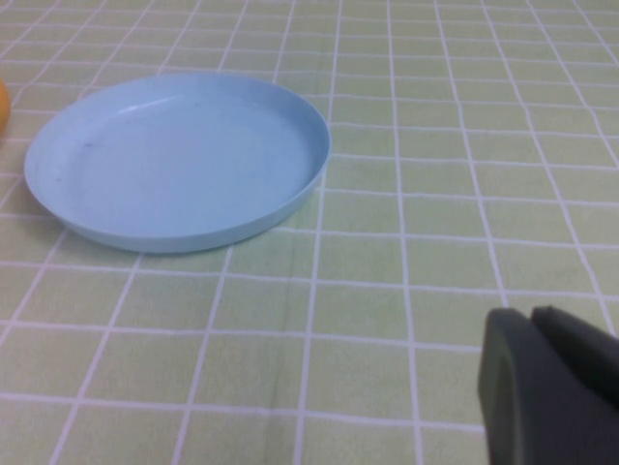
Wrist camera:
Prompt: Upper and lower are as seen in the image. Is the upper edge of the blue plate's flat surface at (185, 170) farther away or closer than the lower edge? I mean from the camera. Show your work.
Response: Normal (right, down, forward): [0.02, -0.72, -0.69]
Result: Farther away.

